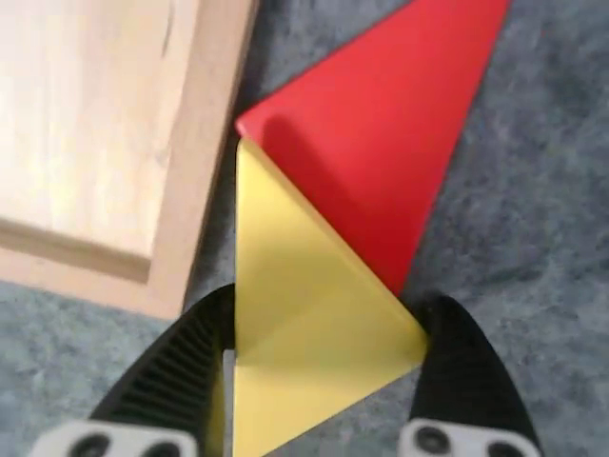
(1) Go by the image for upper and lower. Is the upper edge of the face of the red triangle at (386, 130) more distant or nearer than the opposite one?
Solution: nearer
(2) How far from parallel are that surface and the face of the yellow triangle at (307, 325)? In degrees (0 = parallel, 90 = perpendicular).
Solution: 3°
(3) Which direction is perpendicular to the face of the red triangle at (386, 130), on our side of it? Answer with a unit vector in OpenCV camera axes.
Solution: (0.00, 0.40, -0.92)
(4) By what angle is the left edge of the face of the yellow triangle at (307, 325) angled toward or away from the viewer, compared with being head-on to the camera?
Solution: 2° away
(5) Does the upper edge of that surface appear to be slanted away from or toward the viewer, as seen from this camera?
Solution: toward
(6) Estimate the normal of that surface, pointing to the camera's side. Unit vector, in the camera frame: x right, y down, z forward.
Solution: (-0.04, 0.43, -0.90)
